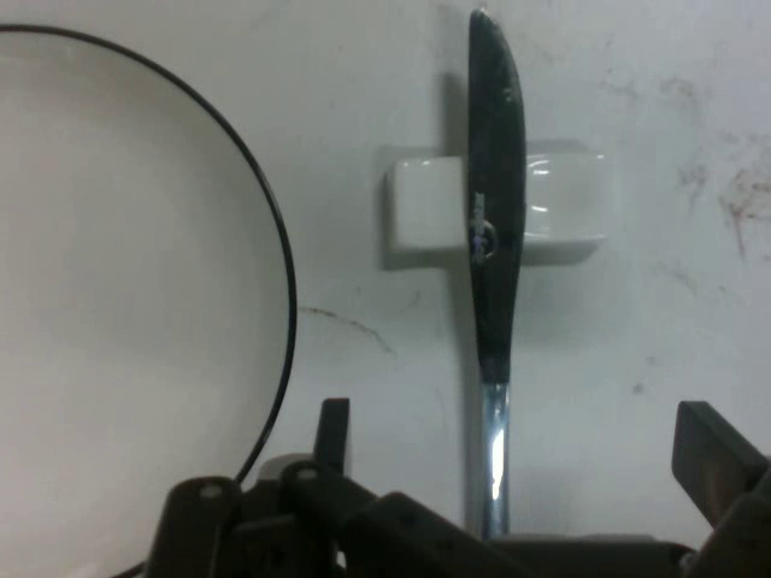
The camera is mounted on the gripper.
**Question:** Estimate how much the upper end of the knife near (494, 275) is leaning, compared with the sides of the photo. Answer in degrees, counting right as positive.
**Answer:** 0

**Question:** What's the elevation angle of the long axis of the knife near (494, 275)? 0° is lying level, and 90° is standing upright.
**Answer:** 11 degrees

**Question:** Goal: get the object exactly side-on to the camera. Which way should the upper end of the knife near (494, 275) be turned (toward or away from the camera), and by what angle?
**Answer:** turn it 8 degrees away from the camera

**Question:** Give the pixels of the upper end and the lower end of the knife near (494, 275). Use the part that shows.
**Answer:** (494, 8) and (497, 539)

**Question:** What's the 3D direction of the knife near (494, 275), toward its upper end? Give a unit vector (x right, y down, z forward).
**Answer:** x=-0.03, y=-0.99, z=-0.14

